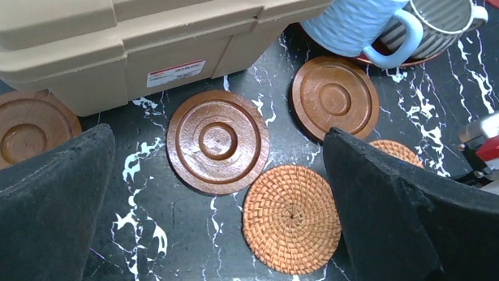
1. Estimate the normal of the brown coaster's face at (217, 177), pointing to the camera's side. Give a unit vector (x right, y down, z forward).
(0.27, -0.17, -0.95)
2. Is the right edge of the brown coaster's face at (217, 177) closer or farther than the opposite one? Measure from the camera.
Farther
